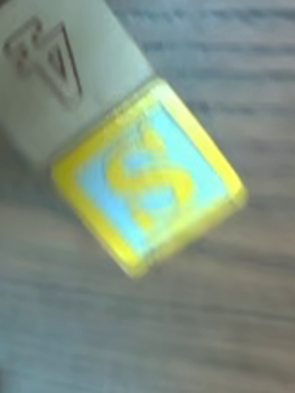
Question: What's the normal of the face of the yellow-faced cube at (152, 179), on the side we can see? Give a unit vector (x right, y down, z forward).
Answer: [0.16, 0.22, -0.96]

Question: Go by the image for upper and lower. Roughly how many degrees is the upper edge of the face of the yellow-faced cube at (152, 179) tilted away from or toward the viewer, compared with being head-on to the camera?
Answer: toward the viewer by 11°

